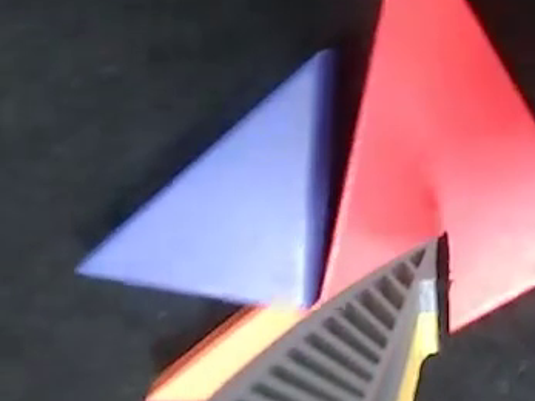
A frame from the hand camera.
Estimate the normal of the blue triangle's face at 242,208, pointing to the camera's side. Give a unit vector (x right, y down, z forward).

x=-0.28, y=0.45, z=-0.85

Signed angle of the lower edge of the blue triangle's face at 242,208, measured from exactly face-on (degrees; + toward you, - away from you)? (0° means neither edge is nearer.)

-29

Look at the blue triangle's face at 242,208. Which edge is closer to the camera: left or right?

the right edge

